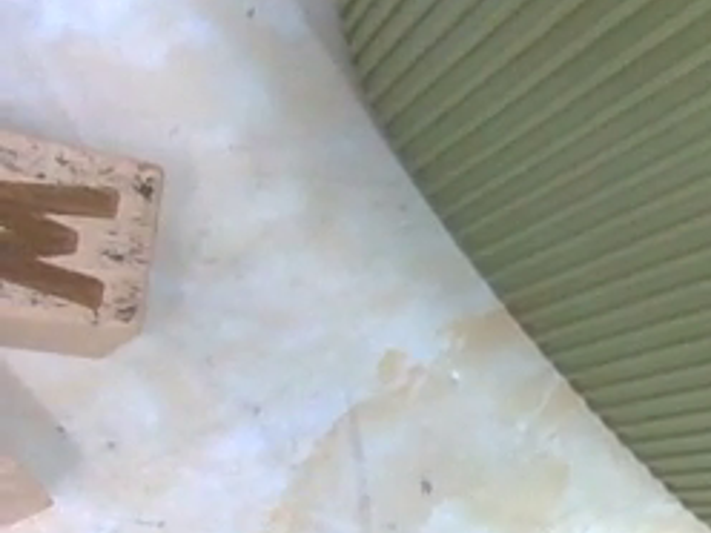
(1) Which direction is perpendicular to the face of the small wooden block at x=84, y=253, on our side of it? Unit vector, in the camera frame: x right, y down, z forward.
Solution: (0.27, -0.19, -0.95)
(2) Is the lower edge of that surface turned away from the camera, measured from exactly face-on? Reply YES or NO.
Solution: NO
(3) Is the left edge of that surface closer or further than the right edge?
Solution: closer
